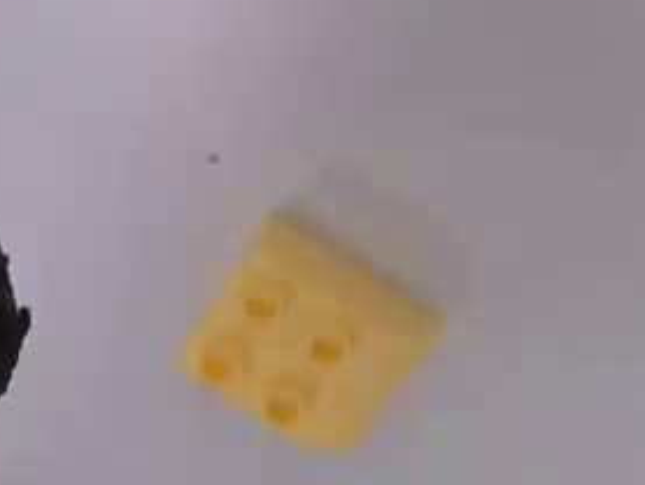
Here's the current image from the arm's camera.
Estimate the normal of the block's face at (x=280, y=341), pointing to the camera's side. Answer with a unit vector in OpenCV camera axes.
(-0.11, 0.40, -0.91)

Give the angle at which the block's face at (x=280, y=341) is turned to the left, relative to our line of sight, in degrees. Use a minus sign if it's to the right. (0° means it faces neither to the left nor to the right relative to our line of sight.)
9

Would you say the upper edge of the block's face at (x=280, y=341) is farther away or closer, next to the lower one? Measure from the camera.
closer

